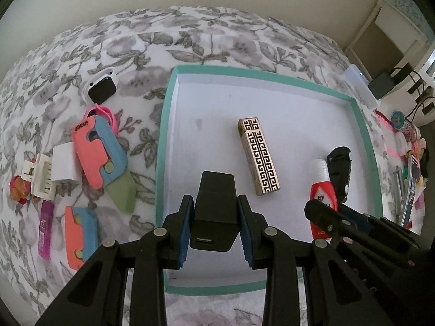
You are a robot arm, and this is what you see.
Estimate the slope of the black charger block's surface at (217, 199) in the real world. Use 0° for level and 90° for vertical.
37 degrees

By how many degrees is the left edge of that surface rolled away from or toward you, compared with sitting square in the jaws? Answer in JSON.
{"direction": "toward", "degrees": 4}

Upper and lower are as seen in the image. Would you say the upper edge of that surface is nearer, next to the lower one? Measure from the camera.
Nope

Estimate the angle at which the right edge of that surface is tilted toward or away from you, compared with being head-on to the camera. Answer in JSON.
{"direction": "away", "degrees": 8}

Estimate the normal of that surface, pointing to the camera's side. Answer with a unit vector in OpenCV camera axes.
x=0.10, y=-0.80, z=-0.59

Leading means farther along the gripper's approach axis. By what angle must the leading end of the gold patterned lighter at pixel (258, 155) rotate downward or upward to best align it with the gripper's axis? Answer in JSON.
{"turn": "down", "degrees": 58}

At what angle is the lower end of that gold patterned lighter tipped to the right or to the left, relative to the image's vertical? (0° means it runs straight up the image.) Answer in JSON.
{"direction": "right", "degrees": 16}

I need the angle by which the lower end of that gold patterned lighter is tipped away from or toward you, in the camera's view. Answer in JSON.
{"direction": "toward", "degrees": 14}

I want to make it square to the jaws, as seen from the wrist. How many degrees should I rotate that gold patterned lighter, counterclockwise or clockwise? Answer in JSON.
{"turn": "CW", "degrees": 14}

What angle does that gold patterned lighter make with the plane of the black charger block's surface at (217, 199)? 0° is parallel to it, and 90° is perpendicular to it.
37 degrees

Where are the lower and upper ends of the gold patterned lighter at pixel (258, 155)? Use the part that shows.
(268, 193) and (246, 117)

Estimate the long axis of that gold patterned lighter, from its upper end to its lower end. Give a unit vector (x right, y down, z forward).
x=0.21, y=0.95, z=-0.24

